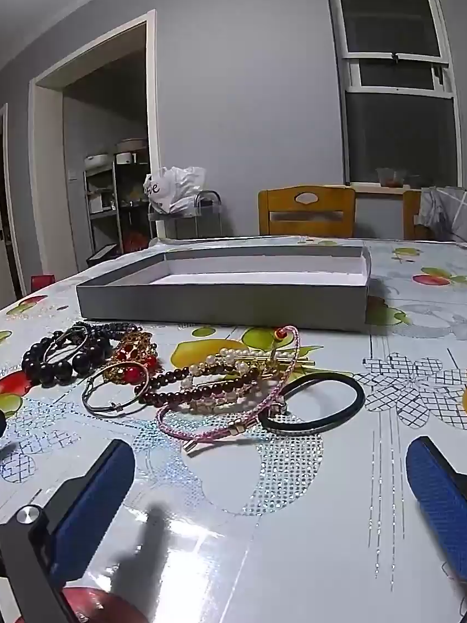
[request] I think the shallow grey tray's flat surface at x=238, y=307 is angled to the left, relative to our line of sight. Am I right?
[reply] yes
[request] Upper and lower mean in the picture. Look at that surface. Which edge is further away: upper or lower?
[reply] lower
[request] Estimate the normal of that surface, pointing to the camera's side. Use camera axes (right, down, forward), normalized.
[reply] (-0.34, 0.39, -0.85)
